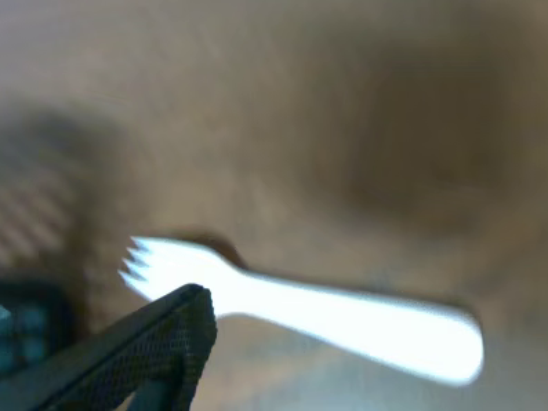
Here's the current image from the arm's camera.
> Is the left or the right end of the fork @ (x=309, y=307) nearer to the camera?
right
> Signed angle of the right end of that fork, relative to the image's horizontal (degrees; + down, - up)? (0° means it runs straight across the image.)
18
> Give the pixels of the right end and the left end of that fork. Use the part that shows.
(x=482, y=362) and (x=127, y=249)
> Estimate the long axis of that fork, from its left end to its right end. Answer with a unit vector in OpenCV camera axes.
(0.90, 0.27, -0.35)
